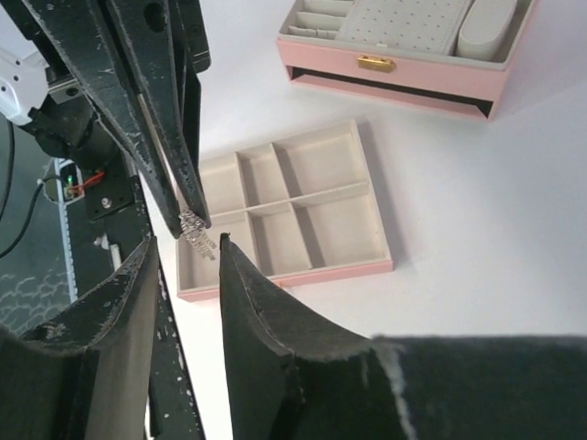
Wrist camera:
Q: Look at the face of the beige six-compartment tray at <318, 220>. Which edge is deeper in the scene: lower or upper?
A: Upper.
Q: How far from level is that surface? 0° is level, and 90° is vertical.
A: 1 degree.
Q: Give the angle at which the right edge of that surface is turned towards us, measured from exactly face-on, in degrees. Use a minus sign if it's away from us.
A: 7
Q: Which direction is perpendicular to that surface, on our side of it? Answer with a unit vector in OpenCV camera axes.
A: x=-0.17, y=-0.37, z=-0.91
